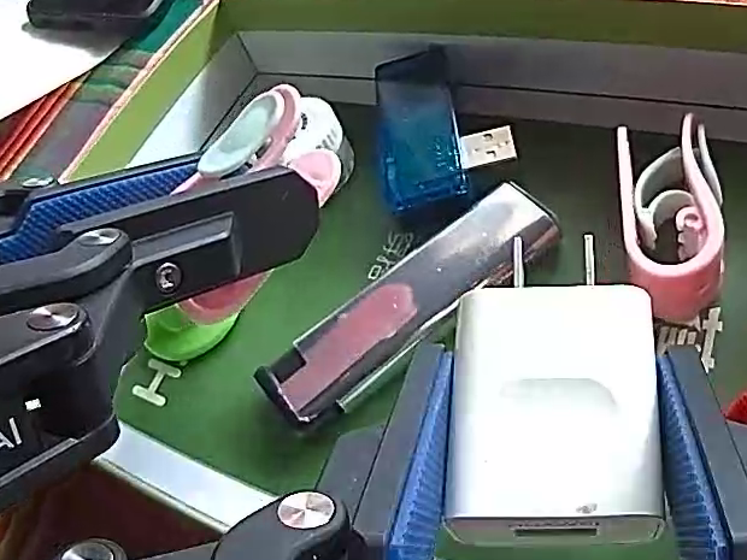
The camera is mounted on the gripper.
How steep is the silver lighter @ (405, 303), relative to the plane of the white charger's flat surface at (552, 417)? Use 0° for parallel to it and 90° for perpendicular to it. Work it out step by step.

Ends: left (281, 415); right (531, 191)
Axis, right to left (right, down, forward): [-0.75, 0.65, -0.10]
Other normal: [-0.26, -0.48, -0.83]
Result: 2 deg.

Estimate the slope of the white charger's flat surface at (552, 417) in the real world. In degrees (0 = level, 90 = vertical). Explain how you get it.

Normal (right, down, forward): [-0.26, -0.48, -0.83]
Up: [-0.35, -0.55, -0.76]
Result: 7 deg.

